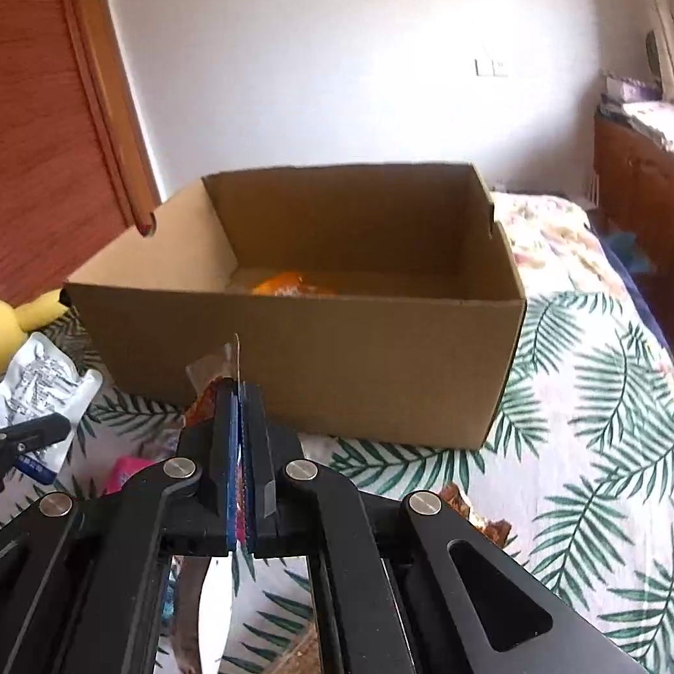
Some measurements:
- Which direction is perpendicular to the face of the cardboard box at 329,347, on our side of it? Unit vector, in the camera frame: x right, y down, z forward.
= x=-0.20, y=0.67, z=-0.72
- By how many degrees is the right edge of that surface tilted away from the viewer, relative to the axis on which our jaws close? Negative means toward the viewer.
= -23
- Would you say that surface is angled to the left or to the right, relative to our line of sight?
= left
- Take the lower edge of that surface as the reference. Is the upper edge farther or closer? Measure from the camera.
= closer
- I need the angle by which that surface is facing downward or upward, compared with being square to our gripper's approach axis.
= down by 24 deg
